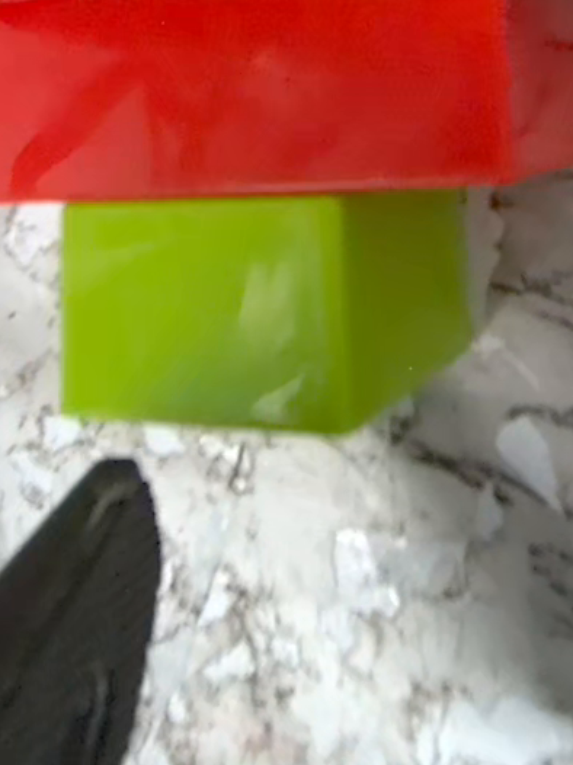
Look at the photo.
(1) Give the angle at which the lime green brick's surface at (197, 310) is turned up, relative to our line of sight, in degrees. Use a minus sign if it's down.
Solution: -17
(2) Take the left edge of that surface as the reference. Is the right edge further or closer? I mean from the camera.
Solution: Closer
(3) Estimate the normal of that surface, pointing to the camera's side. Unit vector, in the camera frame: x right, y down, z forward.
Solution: [-0.47, 0.31, -0.83]
